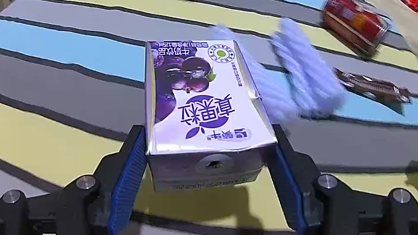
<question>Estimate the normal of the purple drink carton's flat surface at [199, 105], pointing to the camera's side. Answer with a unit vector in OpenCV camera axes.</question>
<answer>(0.13, -0.61, -0.78)</answer>
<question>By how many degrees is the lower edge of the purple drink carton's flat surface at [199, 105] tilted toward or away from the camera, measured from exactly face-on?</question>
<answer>Toward the camera by 40 degrees</answer>
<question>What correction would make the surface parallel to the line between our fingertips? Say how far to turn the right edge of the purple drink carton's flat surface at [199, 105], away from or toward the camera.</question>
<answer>Turn it toward the camera by 6 degrees</answer>
